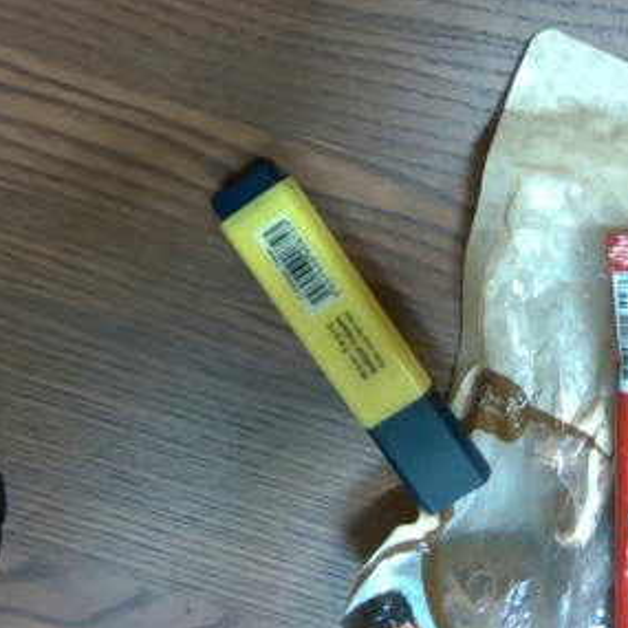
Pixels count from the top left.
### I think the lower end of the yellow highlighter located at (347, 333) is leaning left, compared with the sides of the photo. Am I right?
No

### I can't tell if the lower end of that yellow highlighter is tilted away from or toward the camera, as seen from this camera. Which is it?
Away

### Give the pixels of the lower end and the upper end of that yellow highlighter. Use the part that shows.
(463, 496) and (235, 175)

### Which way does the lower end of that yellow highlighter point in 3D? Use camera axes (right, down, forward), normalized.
x=0.58, y=0.81, z=0.13

